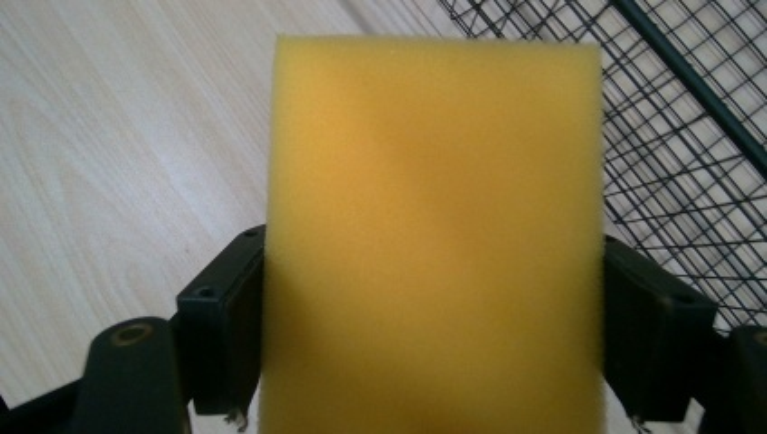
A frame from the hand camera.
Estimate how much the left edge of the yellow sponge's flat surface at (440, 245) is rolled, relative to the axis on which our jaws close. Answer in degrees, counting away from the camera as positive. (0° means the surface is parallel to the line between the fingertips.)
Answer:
0
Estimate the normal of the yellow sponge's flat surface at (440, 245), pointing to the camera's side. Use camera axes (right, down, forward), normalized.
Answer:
x=0.01, y=-0.02, z=-1.00
